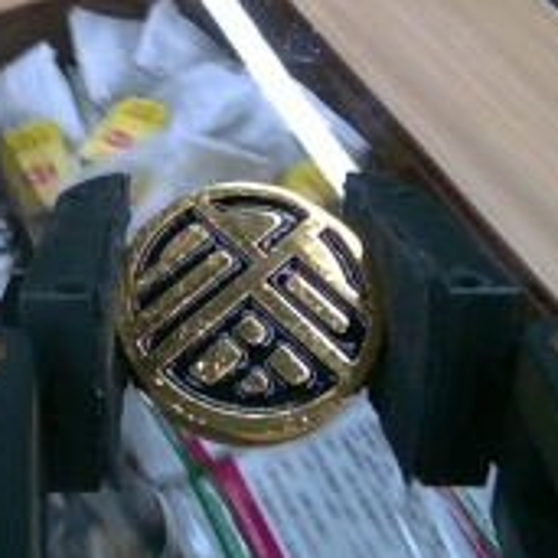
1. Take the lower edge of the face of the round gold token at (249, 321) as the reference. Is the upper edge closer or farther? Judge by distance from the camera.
Farther.
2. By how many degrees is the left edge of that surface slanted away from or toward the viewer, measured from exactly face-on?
Toward by 2°.
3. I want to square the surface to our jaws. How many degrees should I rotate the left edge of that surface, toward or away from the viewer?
Turn it toward the viewer by 4°.
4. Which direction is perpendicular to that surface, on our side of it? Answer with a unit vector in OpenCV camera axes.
[0.07, -0.44, -0.90]
